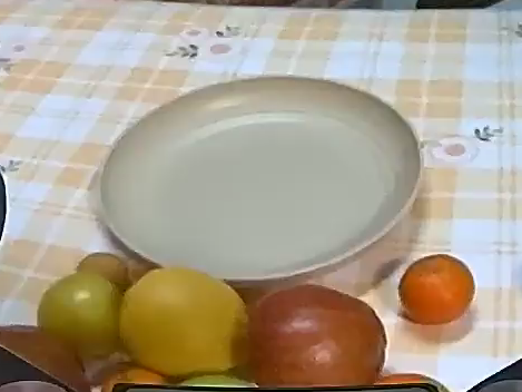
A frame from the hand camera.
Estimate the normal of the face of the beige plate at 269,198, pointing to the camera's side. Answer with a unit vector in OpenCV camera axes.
[-0.11, -0.74, -0.66]

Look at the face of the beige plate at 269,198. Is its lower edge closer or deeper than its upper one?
closer

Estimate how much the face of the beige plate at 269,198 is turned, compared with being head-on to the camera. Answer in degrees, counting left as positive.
9

